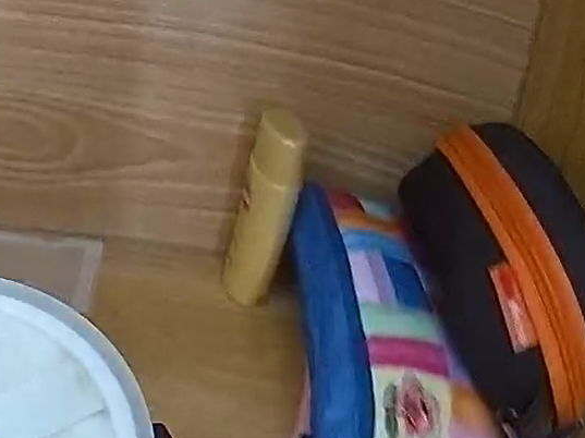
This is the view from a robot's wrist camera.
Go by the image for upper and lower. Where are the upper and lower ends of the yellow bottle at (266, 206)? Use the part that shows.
(287, 108) and (241, 304)
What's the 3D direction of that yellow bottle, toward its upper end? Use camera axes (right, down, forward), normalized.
(0.24, -0.85, -0.48)
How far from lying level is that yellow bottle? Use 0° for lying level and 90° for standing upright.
89°.
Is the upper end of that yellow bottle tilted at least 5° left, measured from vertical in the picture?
No.
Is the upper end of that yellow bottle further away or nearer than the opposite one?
Nearer.
